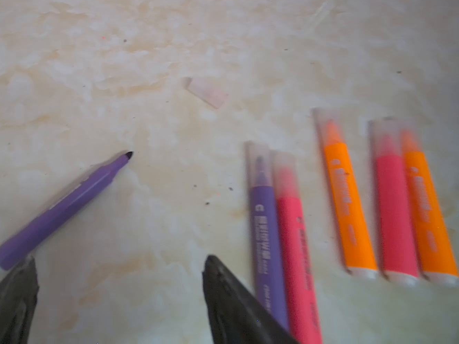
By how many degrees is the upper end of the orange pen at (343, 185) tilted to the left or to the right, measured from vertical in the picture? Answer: 14 deg to the left
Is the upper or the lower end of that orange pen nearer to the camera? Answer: the lower end
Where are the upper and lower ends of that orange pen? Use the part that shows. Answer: (322, 107) and (366, 278)
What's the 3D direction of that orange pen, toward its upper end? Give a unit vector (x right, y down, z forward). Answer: (0.01, -0.91, 0.41)
